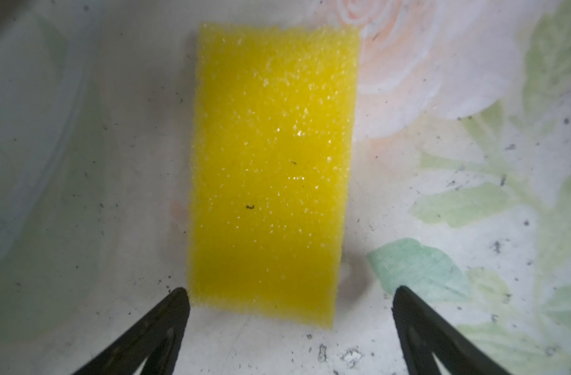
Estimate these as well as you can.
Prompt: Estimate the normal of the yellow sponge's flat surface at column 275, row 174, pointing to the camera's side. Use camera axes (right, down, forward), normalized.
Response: x=-0.11, y=0.11, z=-0.99

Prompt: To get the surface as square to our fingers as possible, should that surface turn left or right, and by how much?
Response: turn it right by 6°

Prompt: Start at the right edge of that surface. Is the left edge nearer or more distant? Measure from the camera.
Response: more distant

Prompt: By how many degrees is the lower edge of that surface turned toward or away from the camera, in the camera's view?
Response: away by 3°

